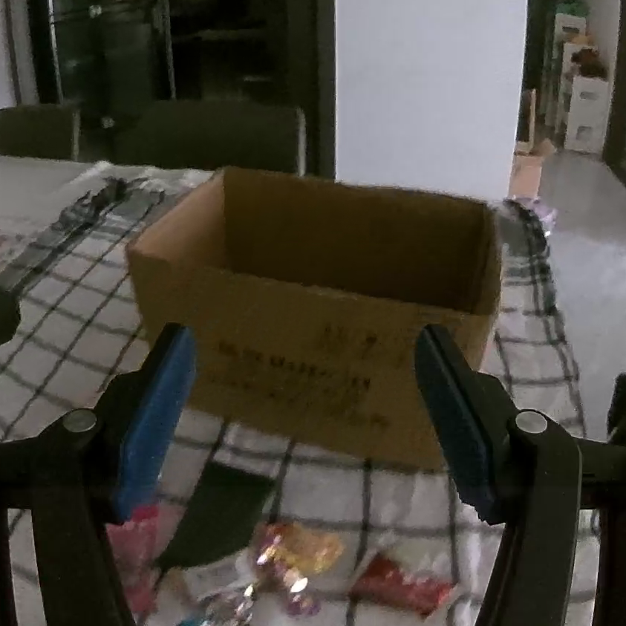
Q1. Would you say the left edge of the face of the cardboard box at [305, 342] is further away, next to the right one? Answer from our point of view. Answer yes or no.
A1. yes

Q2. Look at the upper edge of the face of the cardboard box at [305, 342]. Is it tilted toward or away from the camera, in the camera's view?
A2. toward the camera

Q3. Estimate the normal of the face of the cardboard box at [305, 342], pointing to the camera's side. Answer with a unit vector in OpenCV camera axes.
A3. [-0.33, 0.61, -0.72]

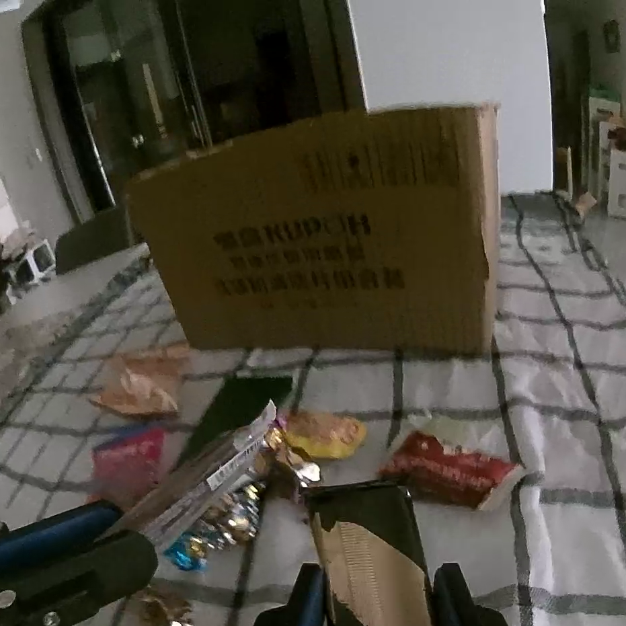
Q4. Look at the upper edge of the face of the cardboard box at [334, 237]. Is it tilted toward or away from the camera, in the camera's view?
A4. toward the camera

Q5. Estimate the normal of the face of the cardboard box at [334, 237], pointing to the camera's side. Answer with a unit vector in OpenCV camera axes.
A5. [-0.38, 0.53, -0.76]

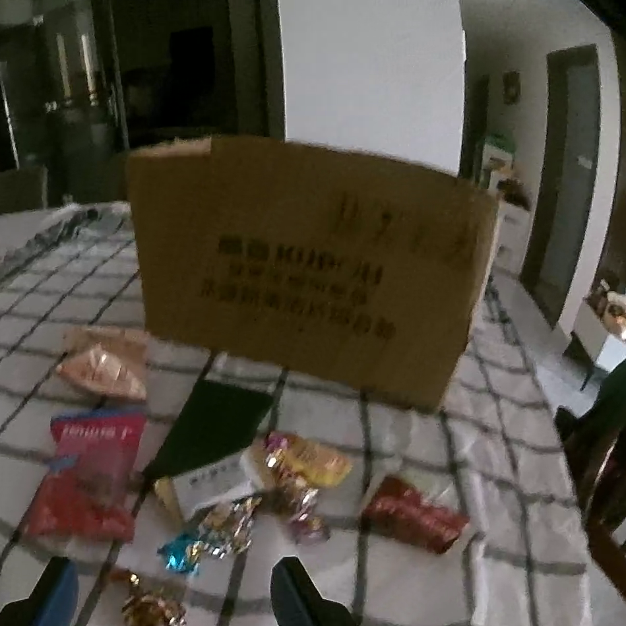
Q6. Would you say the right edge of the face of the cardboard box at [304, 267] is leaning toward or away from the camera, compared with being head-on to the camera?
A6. toward the camera

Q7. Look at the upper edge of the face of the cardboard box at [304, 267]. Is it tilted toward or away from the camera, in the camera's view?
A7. toward the camera

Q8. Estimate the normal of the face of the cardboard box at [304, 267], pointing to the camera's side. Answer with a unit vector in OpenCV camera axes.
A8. [-0.24, 0.44, -0.86]

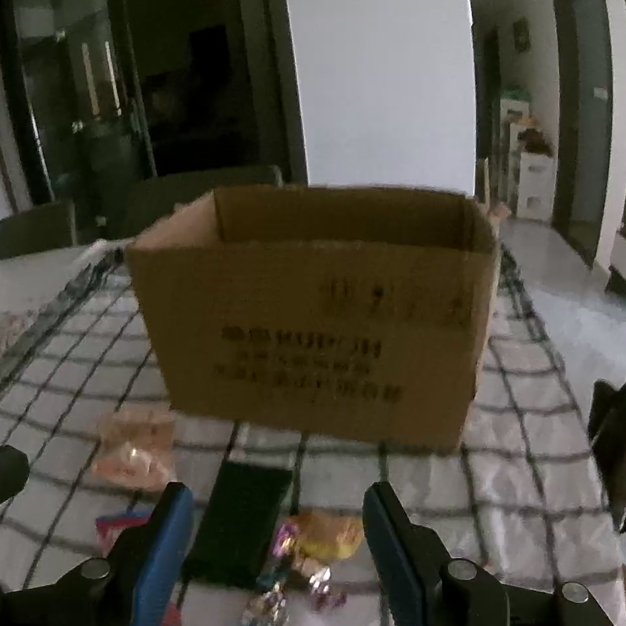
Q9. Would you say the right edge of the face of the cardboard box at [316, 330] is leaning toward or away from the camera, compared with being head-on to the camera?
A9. toward the camera

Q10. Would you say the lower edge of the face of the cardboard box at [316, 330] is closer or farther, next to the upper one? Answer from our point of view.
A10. farther

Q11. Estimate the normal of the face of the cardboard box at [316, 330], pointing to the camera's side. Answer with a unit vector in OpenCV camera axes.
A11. [-0.25, 0.52, -0.82]

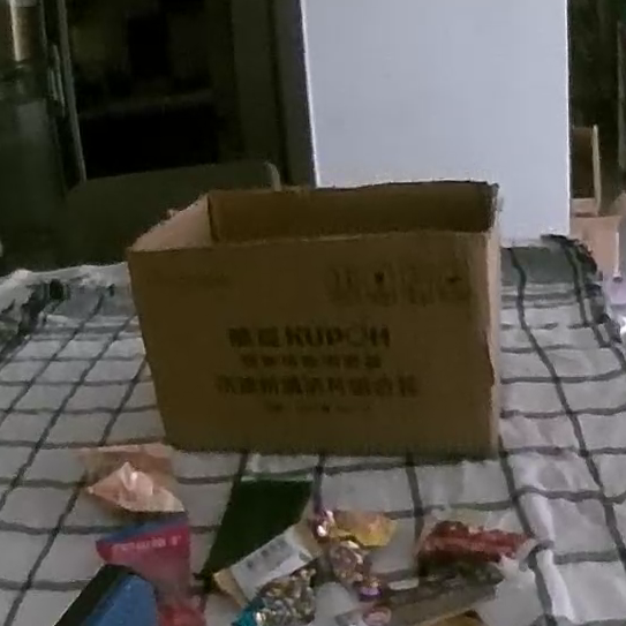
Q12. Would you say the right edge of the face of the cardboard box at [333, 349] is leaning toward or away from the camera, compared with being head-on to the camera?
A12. toward the camera

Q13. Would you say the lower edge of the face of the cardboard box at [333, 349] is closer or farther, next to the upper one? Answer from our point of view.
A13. farther

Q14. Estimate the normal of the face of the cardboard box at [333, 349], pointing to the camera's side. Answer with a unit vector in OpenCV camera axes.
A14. [-0.25, 0.41, -0.88]

